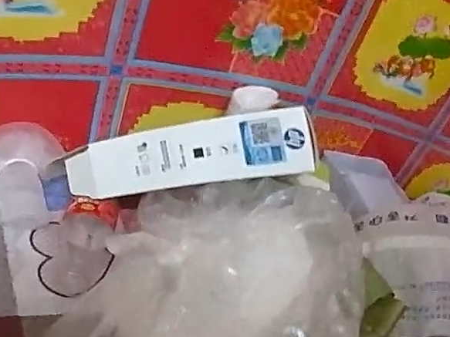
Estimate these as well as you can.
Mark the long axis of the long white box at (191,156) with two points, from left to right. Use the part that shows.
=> (66,183) and (316,138)
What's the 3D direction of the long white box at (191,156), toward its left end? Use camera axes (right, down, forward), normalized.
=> (-0.96, 0.17, 0.22)
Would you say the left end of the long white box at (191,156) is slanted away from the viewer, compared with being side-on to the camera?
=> yep
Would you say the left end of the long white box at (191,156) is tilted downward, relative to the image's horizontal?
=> yep
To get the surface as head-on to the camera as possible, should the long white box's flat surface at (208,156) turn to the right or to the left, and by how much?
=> turn it 14° right
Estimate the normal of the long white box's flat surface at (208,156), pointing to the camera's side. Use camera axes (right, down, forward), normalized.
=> (-0.21, 0.01, -0.98)
